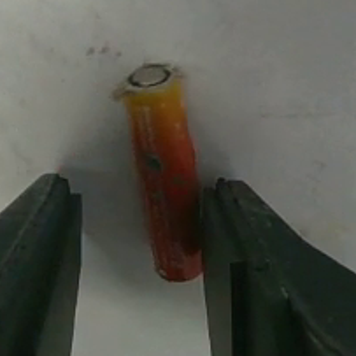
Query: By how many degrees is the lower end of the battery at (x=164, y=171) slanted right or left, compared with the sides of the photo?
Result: 9 deg right
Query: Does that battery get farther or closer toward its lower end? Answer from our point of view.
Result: Farther
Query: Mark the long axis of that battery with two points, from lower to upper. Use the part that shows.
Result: (x=182, y=281) and (x=147, y=64)
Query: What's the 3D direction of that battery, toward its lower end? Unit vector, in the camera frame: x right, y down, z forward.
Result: x=0.13, y=0.87, z=0.47
